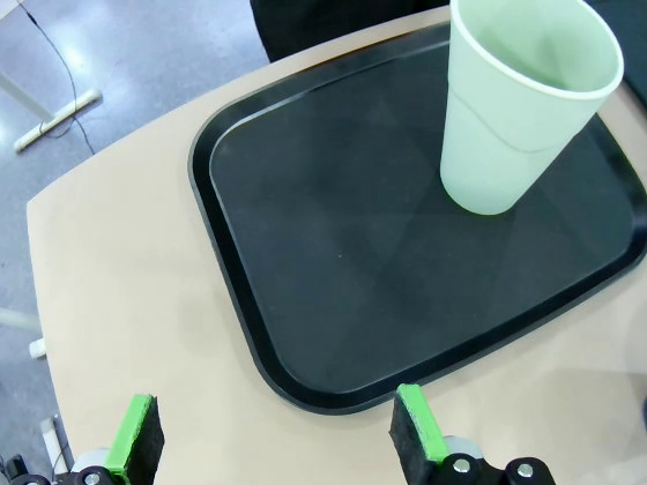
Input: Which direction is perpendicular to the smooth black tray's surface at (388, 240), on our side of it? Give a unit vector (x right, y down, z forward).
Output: (-0.11, -0.31, -0.94)
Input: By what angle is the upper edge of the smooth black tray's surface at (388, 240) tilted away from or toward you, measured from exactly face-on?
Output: 18° away.
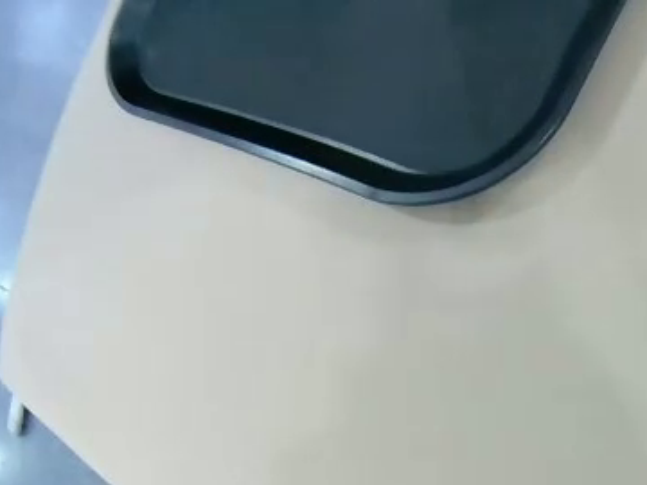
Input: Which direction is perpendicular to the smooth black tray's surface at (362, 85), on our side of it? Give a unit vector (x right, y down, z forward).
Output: (-0.52, -0.13, -0.84)
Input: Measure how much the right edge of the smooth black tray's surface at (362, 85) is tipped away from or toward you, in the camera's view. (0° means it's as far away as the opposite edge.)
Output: 30° toward.
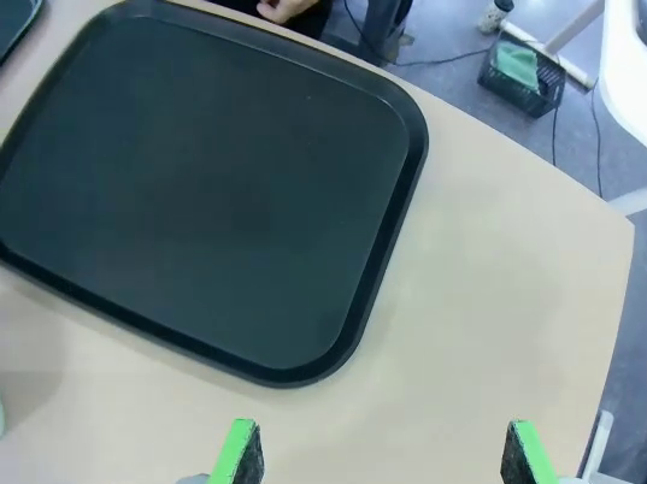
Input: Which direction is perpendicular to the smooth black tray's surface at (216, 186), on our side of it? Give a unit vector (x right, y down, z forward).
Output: (0.13, -0.23, -0.96)
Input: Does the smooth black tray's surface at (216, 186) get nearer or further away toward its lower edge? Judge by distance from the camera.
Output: Nearer.
